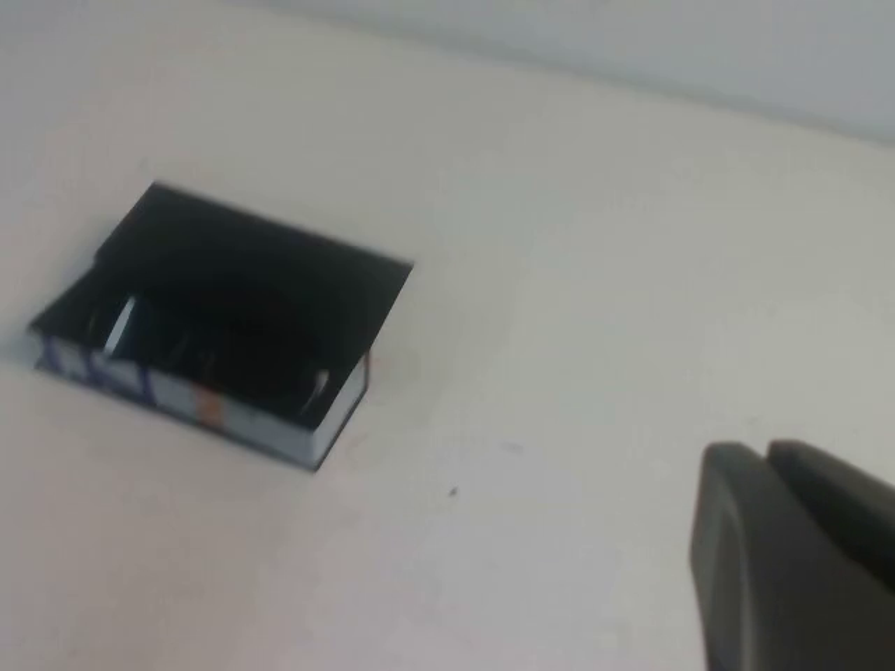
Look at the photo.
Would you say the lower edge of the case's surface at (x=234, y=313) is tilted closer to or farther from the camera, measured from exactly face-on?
Closer.

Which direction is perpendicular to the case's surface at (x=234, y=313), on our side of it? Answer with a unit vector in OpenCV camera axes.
(0.08, -0.68, -0.73)

